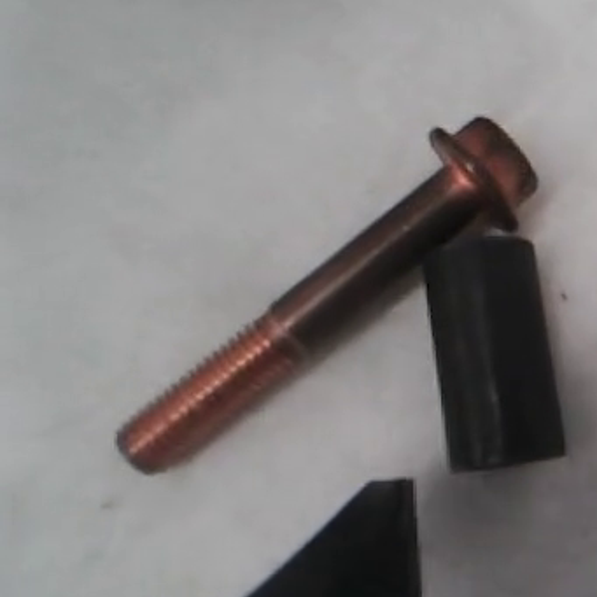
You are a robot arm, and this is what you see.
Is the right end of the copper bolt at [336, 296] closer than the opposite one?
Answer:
Yes.
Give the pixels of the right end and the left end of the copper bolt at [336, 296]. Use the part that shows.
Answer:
[515, 144] and [134, 465]
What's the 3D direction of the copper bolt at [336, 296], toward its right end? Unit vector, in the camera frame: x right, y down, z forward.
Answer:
(0.74, -0.65, -0.18)
